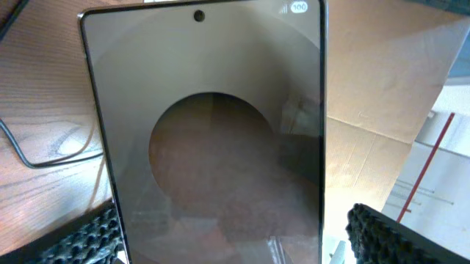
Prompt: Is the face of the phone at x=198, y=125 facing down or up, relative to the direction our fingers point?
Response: Up.

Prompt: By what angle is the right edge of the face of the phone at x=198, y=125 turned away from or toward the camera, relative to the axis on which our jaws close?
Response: 1° toward.

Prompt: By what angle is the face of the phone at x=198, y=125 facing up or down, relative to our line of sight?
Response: 13° down.

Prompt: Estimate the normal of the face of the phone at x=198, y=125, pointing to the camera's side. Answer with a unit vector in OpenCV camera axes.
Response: (-0.03, 0.24, -0.97)

